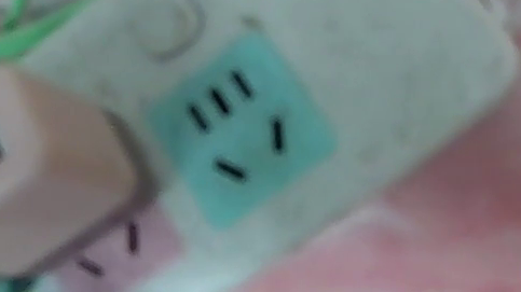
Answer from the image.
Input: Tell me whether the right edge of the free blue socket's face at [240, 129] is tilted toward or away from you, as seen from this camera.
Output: Toward.
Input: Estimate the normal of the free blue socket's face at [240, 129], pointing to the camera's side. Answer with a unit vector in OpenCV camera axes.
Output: (-0.24, -0.06, -0.97)
